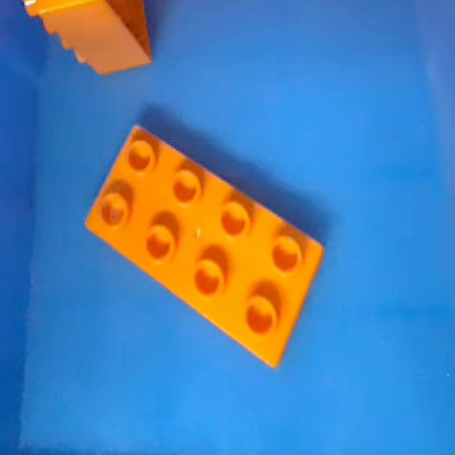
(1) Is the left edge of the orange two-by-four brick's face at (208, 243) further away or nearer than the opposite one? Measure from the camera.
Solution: further away
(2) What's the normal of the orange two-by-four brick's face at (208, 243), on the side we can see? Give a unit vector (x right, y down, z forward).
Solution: (-0.13, -0.07, -0.99)
